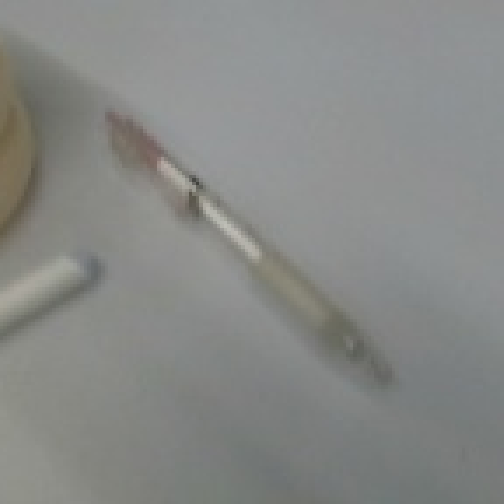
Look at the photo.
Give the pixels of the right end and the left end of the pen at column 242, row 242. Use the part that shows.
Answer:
column 390, row 379 and column 107, row 116
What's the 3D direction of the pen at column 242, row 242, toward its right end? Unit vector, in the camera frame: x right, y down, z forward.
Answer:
[0.65, 0.60, -0.46]
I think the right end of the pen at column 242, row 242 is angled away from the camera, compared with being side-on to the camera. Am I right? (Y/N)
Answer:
N
